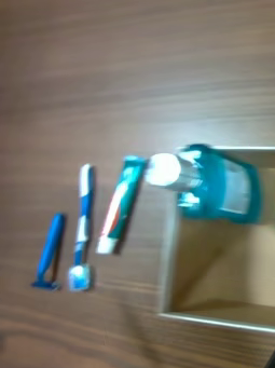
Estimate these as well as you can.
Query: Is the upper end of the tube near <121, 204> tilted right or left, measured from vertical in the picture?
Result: right
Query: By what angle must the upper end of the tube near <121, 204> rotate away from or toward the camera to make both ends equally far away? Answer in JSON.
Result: {"turn": "none", "degrees": 0}
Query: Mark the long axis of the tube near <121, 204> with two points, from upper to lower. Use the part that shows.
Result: <136, 156> and <105, 254>
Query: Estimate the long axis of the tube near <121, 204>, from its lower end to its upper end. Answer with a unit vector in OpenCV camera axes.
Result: (0.27, -0.96, 0.05)
